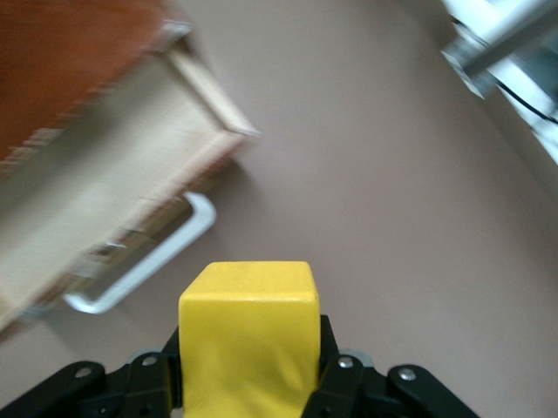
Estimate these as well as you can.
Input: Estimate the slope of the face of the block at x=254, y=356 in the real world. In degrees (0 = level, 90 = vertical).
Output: 7°
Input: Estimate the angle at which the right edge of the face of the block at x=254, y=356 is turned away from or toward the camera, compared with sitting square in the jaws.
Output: toward the camera by 3°
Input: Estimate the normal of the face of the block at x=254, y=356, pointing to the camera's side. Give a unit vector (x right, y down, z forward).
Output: (-0.04, 0.06, -1.00)
